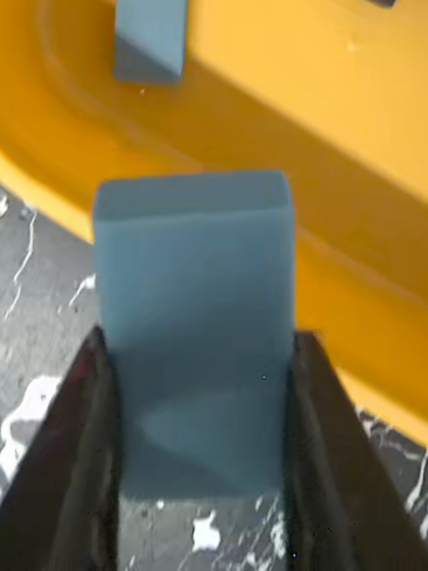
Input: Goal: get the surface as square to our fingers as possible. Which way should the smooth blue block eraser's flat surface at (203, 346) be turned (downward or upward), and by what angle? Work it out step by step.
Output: Normal (right, down, forward): x=0.02, y=0.55, z=-0.84
Fingers: x=0.00, y=-0.76, z=0.65
Result: turn it downward by 16°
